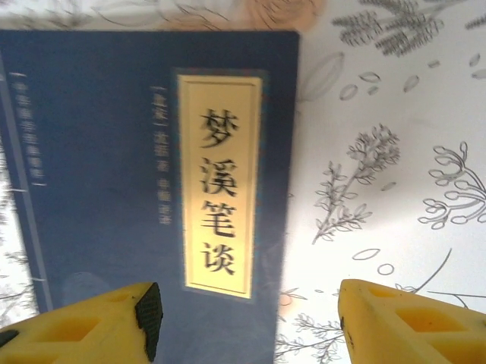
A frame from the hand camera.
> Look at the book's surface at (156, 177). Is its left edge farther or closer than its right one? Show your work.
Normal (right, down, forward): x=-0.12, y=0.34, z=-0.93
Result: Farther.
